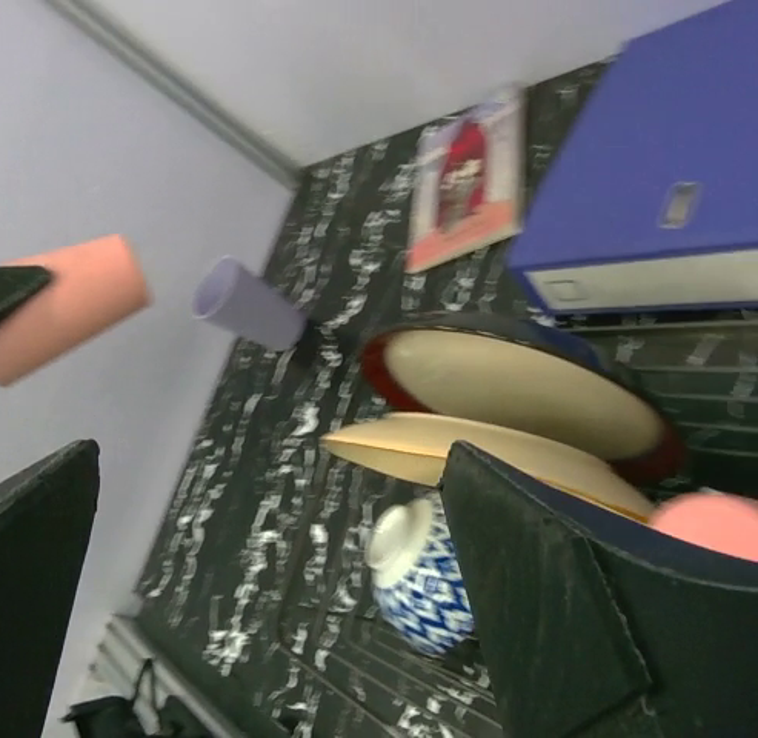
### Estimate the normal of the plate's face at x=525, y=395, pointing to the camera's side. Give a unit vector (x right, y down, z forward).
x=-0.38, y=0.84, z=-0.39

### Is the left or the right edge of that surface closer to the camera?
right

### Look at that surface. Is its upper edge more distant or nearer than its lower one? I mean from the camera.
nearer

